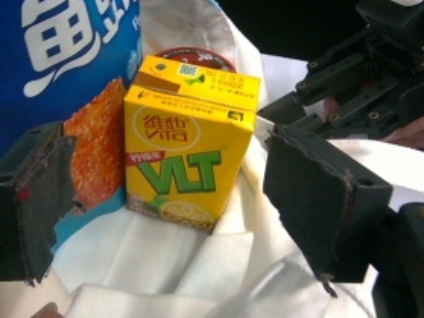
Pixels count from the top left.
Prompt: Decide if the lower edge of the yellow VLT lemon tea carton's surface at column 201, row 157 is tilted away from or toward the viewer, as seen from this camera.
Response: away

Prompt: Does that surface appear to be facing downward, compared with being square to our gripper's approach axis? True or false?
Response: true

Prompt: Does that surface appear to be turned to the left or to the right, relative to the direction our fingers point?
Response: left

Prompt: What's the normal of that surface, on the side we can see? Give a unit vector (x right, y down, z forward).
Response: x=-0.16, y=0.73, z=-0.66

